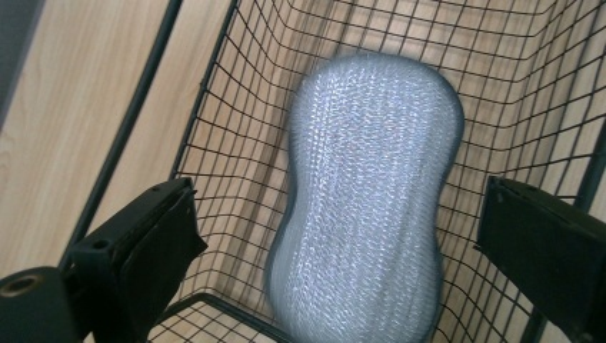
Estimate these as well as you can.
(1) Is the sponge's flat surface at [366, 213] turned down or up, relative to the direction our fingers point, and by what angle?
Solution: 25° up.
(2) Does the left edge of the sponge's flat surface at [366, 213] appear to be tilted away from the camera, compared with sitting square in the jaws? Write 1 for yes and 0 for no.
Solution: 1
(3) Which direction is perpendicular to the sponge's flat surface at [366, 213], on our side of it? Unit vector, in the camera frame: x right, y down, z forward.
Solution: [-0.20, -0.12, -0.97]
